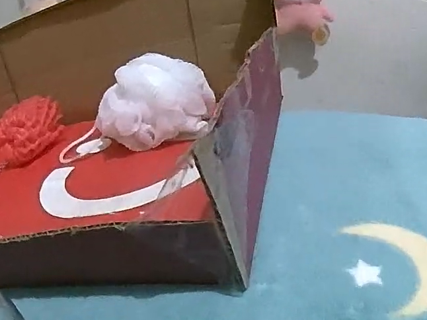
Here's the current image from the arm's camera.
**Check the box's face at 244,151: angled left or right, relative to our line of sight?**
Right

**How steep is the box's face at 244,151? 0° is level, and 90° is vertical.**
88°

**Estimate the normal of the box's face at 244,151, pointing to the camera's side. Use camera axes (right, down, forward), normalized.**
[0.96, -0.08, -0.27]

